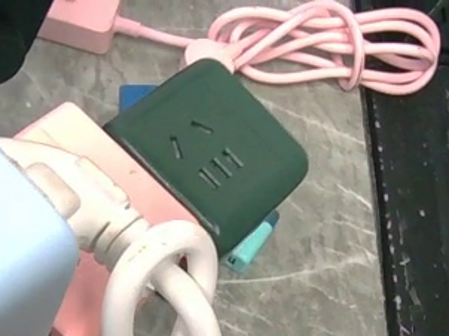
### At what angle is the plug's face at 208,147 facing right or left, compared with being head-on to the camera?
24 degrees right

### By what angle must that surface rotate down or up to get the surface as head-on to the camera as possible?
Turn it 35 degrees down

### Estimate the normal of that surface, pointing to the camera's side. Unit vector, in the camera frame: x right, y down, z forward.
[0.36, -0.51, -0.78]

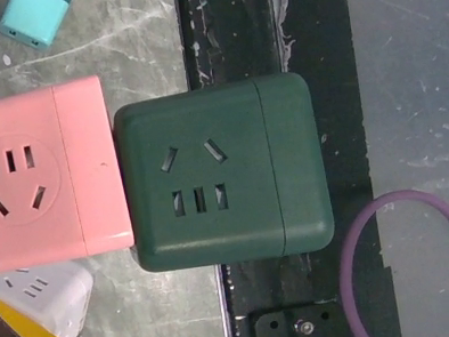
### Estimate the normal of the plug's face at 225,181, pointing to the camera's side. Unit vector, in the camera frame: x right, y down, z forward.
[0.24, -0.14, -0.96]

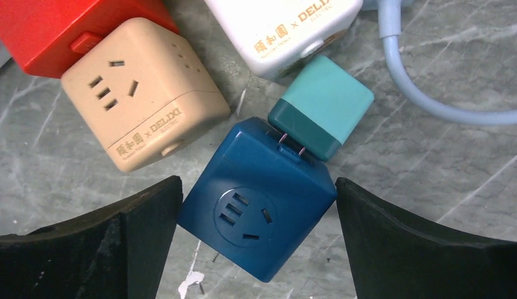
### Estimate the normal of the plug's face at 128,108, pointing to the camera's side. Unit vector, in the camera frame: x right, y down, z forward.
[-0.18, 0.18, -0.97]

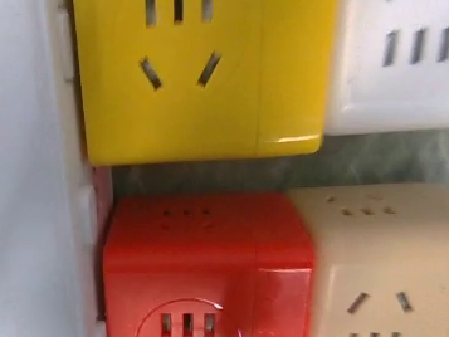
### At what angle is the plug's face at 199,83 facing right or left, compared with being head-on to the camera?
8 degrees right

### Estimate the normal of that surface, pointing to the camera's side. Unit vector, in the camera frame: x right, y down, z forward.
[0.18, 0.21, -0.96]

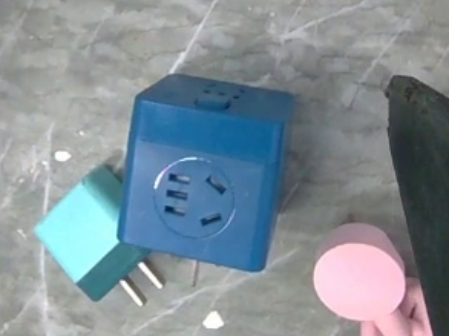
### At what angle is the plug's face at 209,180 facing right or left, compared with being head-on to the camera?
12 degrees left

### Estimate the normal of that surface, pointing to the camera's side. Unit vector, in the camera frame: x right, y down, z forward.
[-0.17, 0.29, -0.94]

